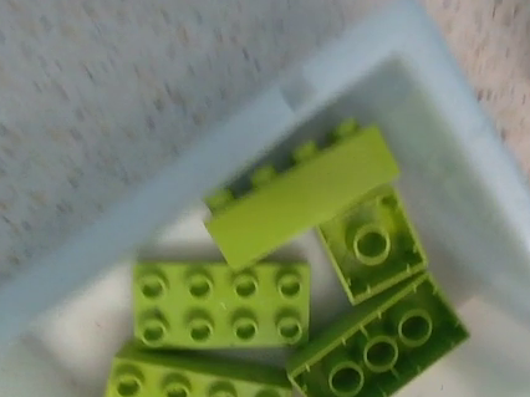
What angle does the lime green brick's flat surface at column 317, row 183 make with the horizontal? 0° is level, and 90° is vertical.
6 degrees
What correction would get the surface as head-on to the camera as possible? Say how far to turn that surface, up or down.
Turn it 3 degrees up
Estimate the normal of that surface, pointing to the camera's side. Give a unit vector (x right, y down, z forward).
x=-0.07, y=0.08, z=-0.99
